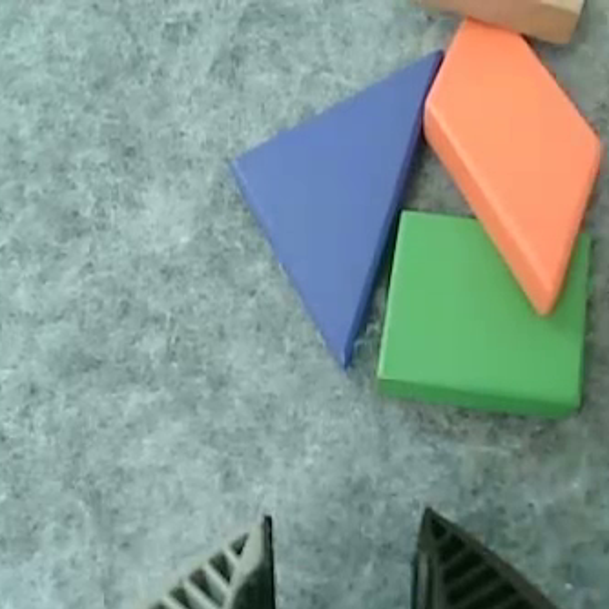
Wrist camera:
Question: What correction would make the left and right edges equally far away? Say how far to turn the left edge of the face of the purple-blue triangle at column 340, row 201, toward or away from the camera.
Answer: turn it 3 deg toward the camera

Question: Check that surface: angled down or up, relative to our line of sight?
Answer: up

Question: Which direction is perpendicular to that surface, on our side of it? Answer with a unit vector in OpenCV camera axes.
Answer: (-0.09, -0.35, -0.93)

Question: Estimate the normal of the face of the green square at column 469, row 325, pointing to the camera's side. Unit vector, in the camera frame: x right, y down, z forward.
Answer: (-0.07, -0.40, -0.91)

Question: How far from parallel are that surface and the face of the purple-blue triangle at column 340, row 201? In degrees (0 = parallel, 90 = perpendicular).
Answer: 3 deg

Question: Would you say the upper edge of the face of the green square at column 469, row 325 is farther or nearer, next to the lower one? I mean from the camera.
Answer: farther

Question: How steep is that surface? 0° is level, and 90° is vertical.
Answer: 3 deg

